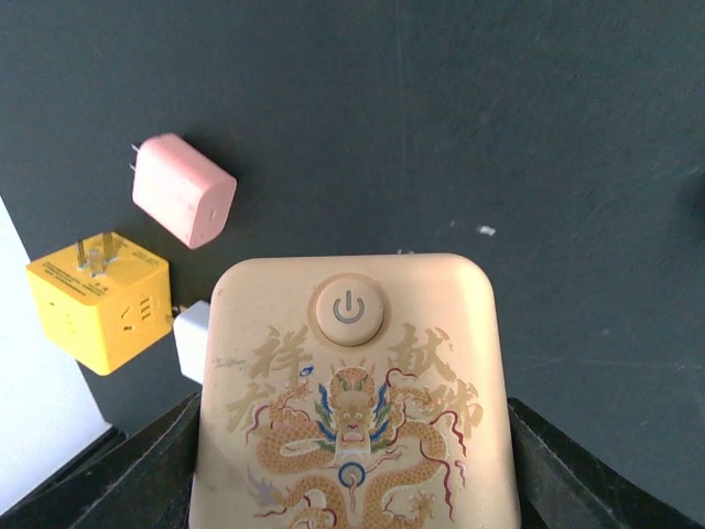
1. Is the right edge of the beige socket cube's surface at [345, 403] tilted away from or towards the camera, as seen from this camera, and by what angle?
4 deg towards the camera
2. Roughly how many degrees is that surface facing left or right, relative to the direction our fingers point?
2 deg left
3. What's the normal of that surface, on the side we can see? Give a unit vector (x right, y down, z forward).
x=-0.05, y=-0.32, z=-0.95
